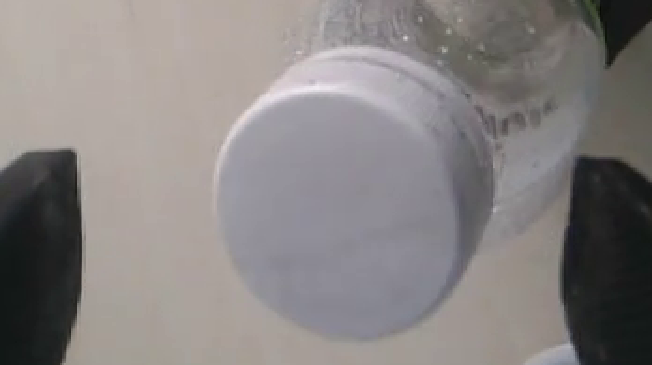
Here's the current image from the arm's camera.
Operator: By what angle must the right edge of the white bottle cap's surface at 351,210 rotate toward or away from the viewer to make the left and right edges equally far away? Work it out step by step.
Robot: Normal (right, down, forward): x=-0.45, y=0.25, z=-0.86
Result: turn it 26° away from the viewer
